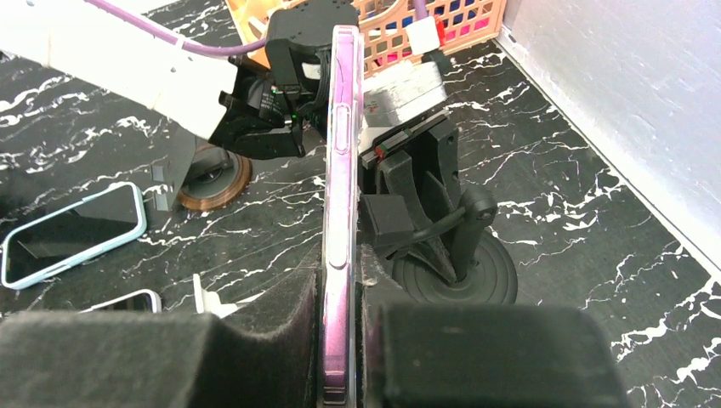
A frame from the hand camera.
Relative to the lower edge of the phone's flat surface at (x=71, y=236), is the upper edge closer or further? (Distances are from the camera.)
Further.

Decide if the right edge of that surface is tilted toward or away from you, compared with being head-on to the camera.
Toward.

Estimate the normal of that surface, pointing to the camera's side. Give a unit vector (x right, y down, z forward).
[-0.12, -0.50, -0.86]

